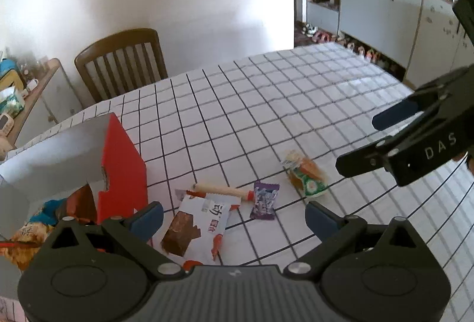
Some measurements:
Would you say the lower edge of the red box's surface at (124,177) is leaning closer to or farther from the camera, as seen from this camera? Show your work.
Normal (right, down, forward): [0.95, -0.29, 0.10]
Result: Closer to the camera
